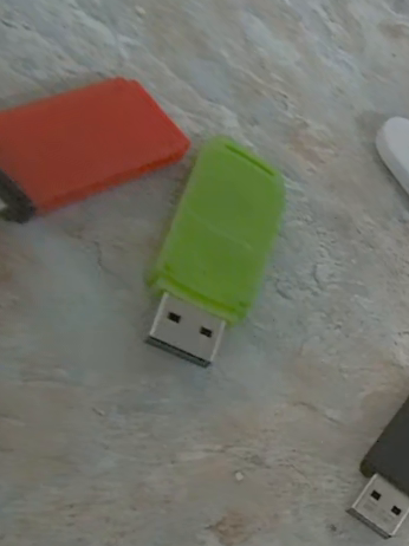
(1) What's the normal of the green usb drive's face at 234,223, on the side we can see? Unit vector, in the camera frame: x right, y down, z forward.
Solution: x=0.36, y=-0.40, z=-0.84
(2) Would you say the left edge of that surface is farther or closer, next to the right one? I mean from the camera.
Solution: closer
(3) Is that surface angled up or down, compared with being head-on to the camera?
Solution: up
